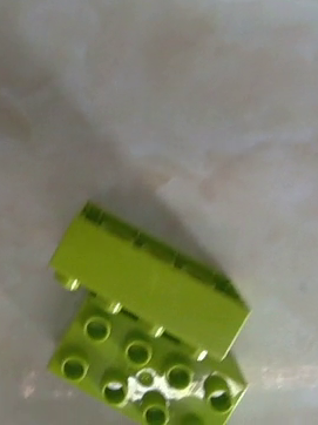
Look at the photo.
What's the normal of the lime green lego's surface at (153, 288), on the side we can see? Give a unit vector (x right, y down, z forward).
x=0.04, y=0.18, z=-0.98
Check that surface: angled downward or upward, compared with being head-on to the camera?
Downward
